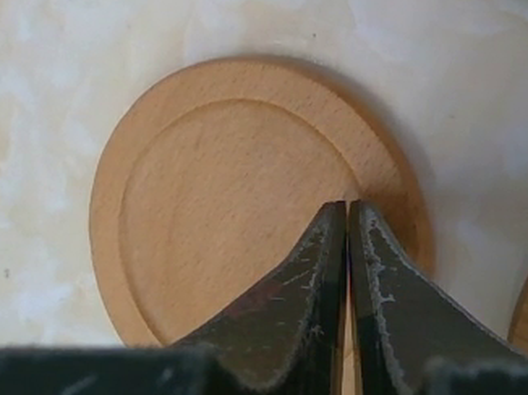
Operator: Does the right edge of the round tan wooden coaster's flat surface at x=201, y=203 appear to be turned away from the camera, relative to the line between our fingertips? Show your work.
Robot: Normal (right, down, forward): x=-0.45, y=0.19, z=-0.87
Line between the fingertips: x=0.99, y=0.01, z=-0.13
Result: no
